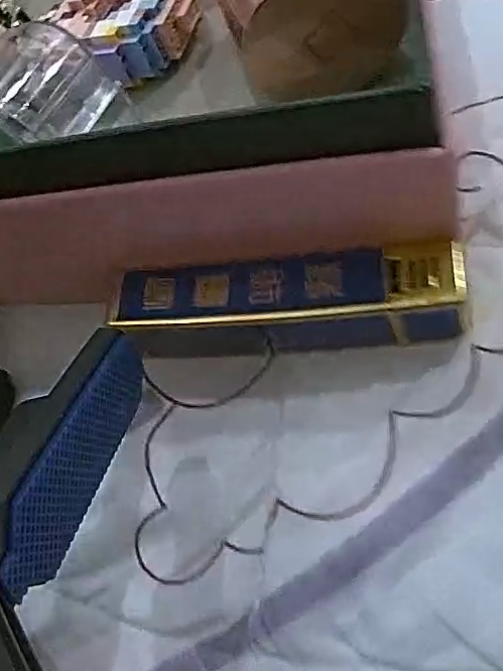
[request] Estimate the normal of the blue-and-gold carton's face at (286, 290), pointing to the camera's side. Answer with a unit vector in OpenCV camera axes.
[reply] x=-0.32, y=-0.29, z=-0.90
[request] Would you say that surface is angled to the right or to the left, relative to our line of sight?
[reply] Left.
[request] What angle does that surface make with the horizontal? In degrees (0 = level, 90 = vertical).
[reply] 5 degrees.
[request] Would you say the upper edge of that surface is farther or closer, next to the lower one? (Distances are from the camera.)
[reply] Farther.
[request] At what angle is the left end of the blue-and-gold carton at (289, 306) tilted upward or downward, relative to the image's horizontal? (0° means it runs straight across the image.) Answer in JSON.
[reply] {"direction": "down", "degrees": 5}
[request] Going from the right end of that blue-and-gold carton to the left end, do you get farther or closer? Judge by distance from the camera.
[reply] Farther.
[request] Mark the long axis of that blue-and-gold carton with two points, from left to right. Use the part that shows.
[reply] (112, 320) and (466, 286)
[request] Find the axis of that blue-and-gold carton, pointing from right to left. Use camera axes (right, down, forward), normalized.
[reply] x=-0.95, y=0.08, z=0.31
